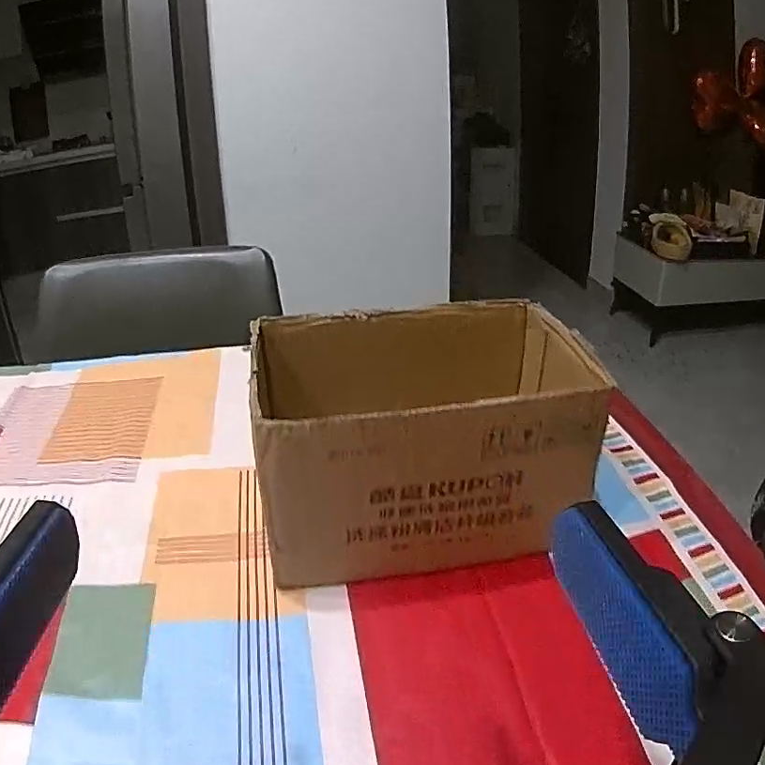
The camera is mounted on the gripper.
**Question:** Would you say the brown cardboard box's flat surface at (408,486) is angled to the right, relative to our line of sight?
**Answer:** Yep.

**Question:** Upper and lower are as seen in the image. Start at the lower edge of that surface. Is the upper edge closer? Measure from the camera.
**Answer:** Yep.

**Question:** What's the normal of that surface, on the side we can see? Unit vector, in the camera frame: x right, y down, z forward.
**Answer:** [0.17, 0.52, -0.84]

